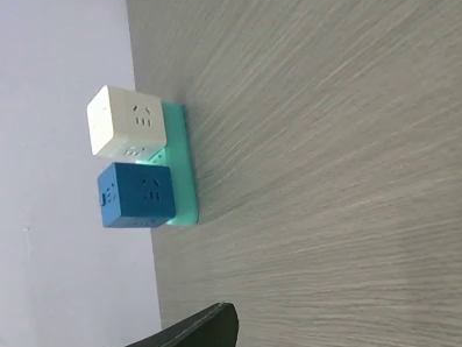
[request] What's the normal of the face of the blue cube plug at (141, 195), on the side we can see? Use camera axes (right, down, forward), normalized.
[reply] x=0.48, y=-0.29, z=-0.83
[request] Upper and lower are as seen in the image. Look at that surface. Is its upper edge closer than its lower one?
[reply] No.
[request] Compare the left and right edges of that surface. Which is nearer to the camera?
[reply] Left.
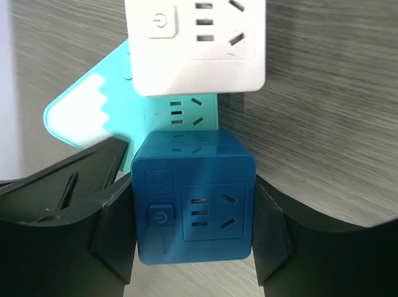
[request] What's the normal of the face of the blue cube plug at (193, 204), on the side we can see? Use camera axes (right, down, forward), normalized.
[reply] x=0.07, y=0.21, z=-0.97
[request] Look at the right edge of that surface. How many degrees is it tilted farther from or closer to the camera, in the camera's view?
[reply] Farther by 3 degrees.
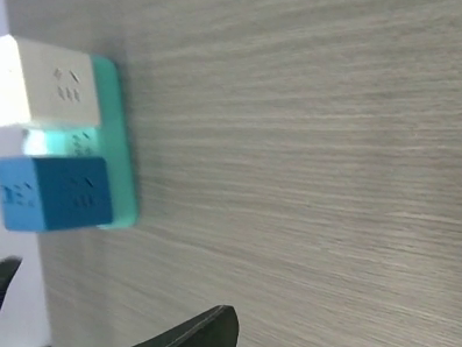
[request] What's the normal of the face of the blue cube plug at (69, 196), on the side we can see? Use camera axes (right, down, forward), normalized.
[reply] x=0.73, y=-0.03, z=-0.69
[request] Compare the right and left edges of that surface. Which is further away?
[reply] Right.
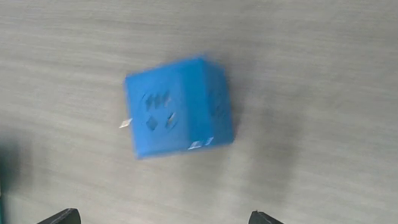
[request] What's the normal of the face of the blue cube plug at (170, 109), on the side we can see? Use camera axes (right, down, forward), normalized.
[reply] x=-0.32, y=-0.08, z=-0.94
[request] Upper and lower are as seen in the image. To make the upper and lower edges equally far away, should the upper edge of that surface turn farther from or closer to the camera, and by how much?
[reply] Turn it closer to the camera by 5 degrees.
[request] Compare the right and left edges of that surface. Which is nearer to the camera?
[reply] Right.
